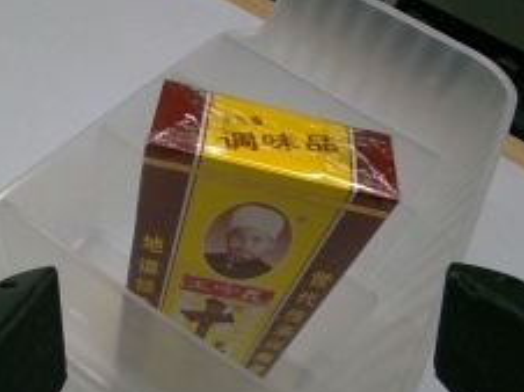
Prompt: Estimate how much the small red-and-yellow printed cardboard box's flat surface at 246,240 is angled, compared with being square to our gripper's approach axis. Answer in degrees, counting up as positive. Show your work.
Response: Normal (right, down, forward): [-0.04, 0.72, -0.69]
Fingers: [-0.11, -0.19, 0.98]
Result: -35

